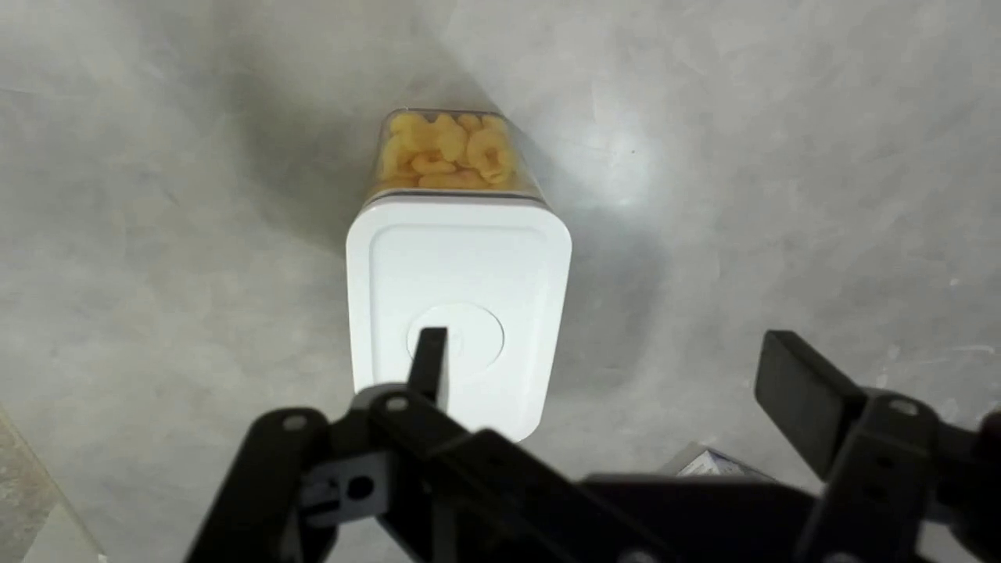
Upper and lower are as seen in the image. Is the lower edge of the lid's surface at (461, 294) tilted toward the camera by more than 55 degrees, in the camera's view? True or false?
False.
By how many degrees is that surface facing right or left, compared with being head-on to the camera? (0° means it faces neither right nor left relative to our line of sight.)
Right by 4 degrees.
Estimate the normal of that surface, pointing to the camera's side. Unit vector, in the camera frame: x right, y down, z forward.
(0.11, 0.57, -0.82)
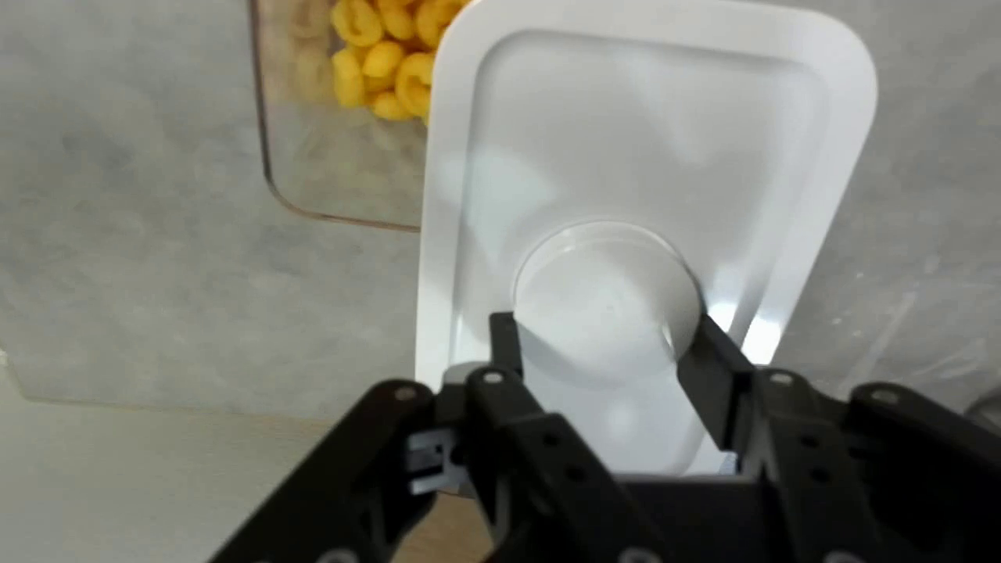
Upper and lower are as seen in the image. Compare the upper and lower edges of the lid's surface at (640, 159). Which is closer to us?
The upper edge.
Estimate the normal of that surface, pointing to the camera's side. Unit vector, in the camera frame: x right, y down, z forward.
(-0.06, 0.49, -0.87)
